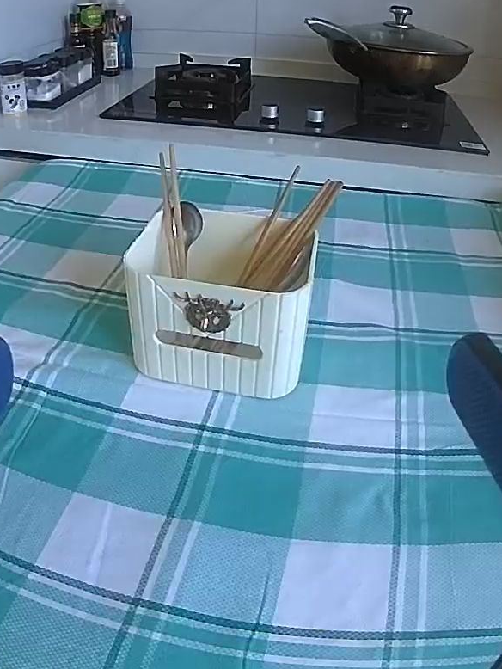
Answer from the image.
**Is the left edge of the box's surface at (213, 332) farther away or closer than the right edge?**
farther away

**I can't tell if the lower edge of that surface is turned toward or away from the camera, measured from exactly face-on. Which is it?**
away

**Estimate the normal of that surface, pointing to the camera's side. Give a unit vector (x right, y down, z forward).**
x=-0.19, y=0.64, z=-0.74

